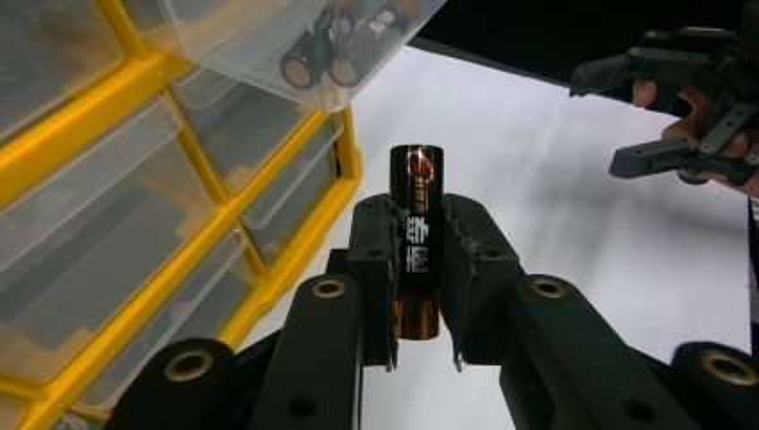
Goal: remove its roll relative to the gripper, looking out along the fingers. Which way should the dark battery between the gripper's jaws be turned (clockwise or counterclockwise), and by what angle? 0°
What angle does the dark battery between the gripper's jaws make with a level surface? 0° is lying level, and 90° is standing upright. 40°
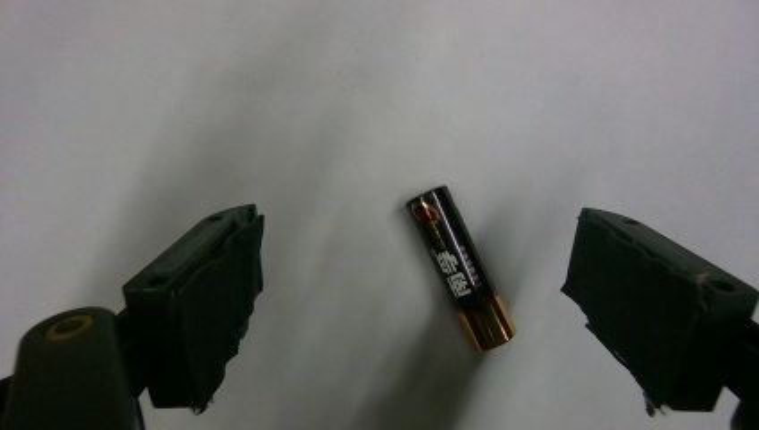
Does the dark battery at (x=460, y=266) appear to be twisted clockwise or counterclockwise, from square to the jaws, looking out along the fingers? counterclockwise
